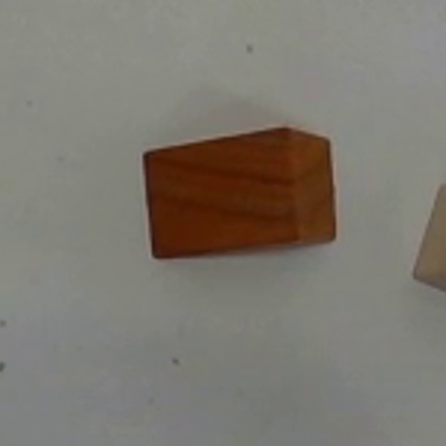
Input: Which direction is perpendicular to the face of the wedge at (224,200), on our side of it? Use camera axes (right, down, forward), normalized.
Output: x=-0.32, y=-0.01, z=-0.95
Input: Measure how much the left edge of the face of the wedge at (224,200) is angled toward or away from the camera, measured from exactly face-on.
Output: 19 deg away
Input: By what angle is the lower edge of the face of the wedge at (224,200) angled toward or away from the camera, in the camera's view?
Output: 1 deg toward
